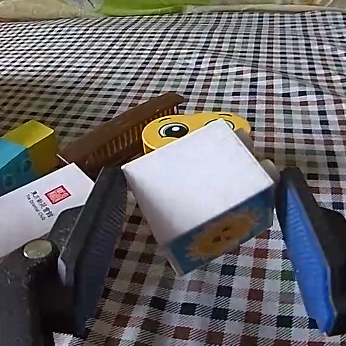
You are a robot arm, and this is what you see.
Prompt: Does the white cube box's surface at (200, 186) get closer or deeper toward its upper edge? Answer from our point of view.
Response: deeper

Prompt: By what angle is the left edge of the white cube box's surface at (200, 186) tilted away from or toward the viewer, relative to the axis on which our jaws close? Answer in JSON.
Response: {"direction": "away", "degrees": 8}

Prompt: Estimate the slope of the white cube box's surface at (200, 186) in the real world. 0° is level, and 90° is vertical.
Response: 19°

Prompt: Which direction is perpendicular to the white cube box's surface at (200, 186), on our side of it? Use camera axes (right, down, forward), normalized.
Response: [-0.19, -0.51, -0.84]

